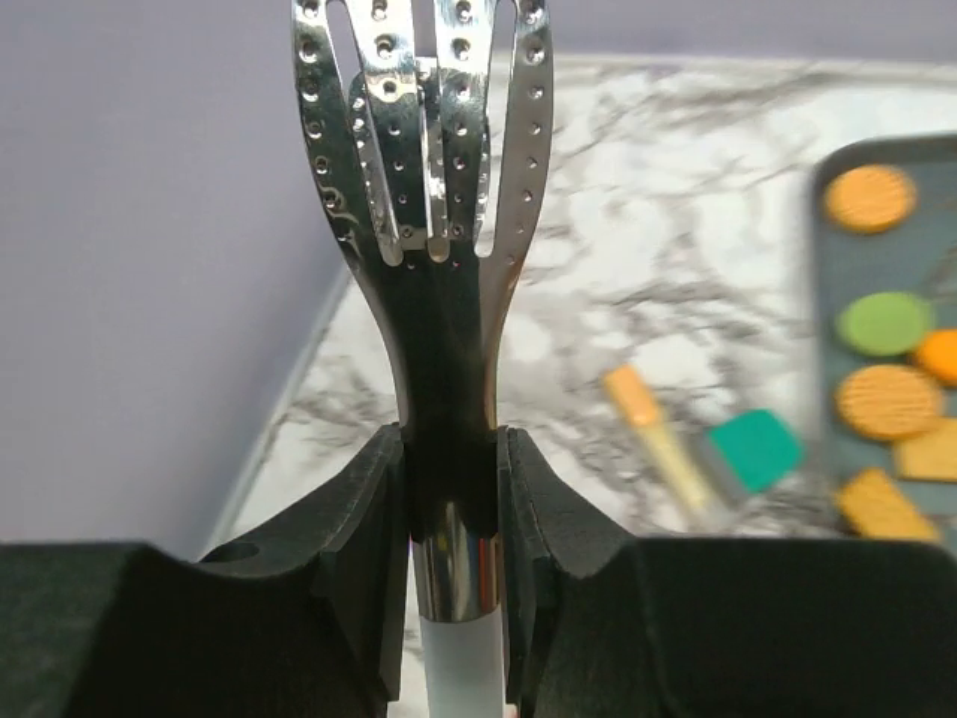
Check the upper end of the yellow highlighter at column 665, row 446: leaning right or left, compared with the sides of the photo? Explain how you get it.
Ends: upper column 616, row 369; lower column 717, row 530
Result: left
